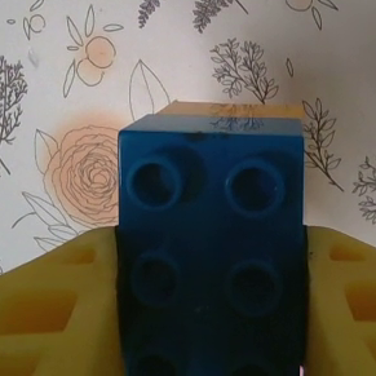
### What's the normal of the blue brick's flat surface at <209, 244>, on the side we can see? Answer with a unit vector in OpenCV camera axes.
x=-0.12, y=0.20, z=-0.97

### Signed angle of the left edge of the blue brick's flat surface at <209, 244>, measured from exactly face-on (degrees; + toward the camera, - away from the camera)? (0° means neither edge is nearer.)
-5

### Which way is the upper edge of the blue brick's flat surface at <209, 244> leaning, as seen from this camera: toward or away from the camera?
toward

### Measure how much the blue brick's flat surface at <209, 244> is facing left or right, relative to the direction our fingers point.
5° left

